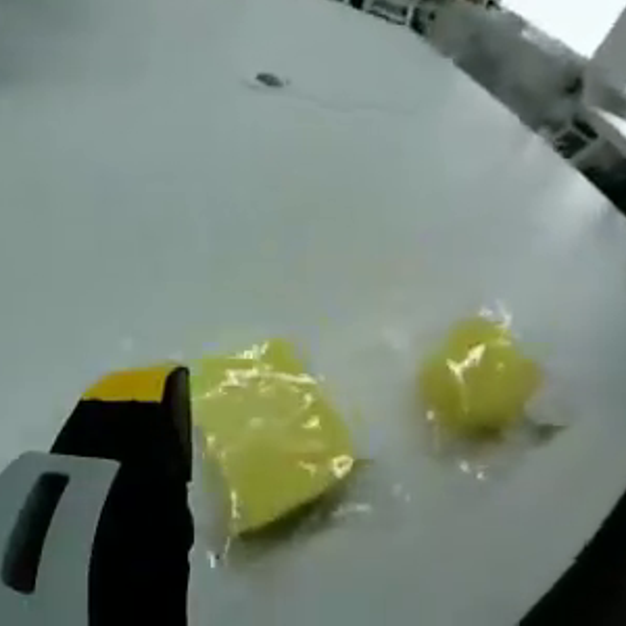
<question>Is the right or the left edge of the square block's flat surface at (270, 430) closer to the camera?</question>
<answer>Left.</answer>
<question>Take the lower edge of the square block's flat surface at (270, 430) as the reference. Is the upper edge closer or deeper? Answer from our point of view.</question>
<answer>Deeper.</answer>
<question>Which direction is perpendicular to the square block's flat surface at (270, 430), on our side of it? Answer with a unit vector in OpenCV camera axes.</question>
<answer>[0.34, -0.56, -0.75]</answer>
